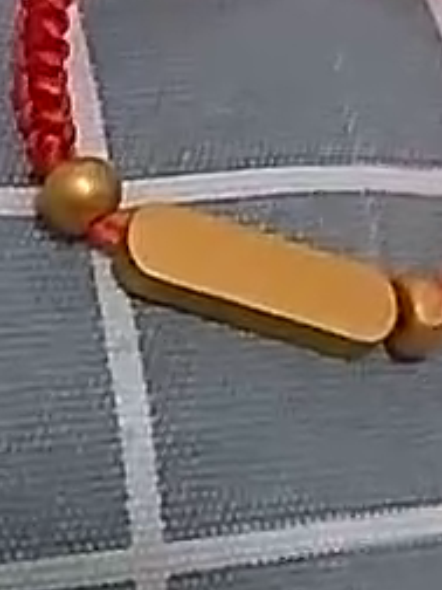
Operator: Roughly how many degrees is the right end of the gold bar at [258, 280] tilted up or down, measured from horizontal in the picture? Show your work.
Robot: Ends: right [396, 324]; left [119, 237]
Result: 18° down
